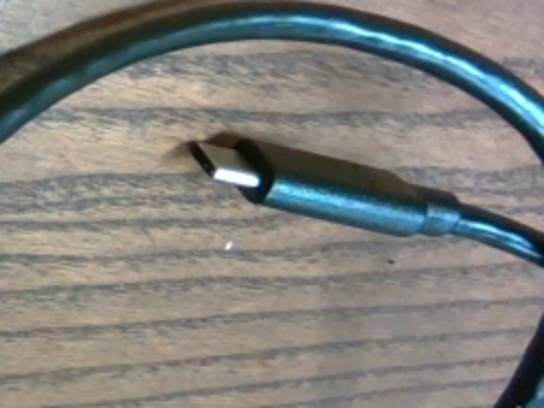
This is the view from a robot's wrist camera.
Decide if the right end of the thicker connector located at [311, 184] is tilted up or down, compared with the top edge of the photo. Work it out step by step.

Ends: right [457, 223]; left [189, 152]
Result: Down.

